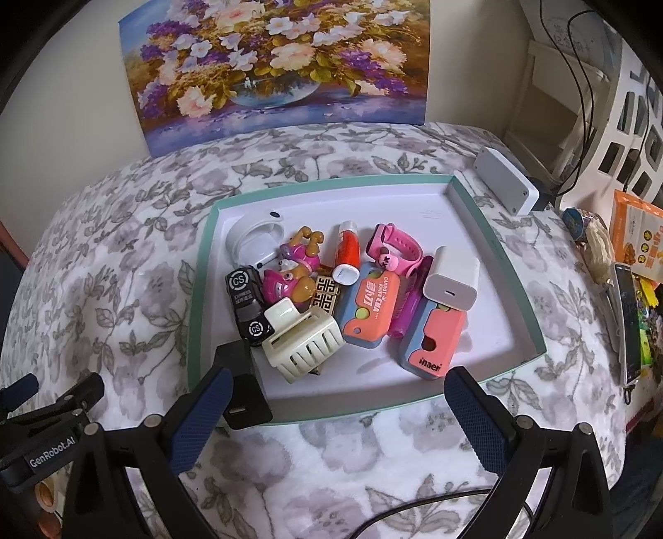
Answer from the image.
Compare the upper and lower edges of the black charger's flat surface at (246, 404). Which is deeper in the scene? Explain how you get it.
Normal (right, down, forward): [0.32, 0.21, -0.93]
Result: The lower edge
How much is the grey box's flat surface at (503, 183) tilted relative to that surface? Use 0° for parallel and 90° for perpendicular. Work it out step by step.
Normal (right, down, forward): [-0.97, 0.12, -0.20]
Other normal: [0.32, 0.21, -0.93]
Result: 84°
